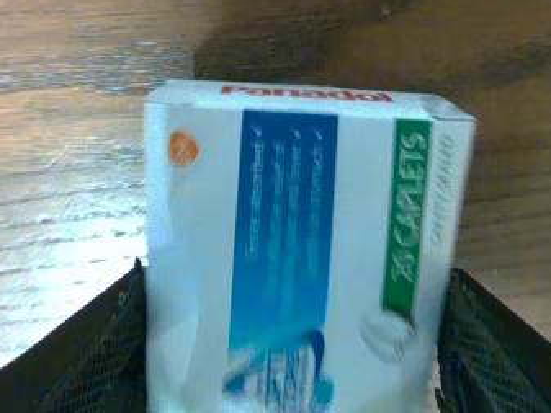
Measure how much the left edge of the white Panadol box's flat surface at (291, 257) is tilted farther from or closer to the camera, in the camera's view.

closer by 2°

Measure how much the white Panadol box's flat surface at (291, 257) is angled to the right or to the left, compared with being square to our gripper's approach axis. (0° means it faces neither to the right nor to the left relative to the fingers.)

right by 3°

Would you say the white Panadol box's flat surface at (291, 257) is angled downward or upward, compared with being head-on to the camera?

down

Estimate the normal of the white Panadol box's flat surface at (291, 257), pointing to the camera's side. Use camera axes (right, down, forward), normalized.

(0.00, 0.28, -0.96)

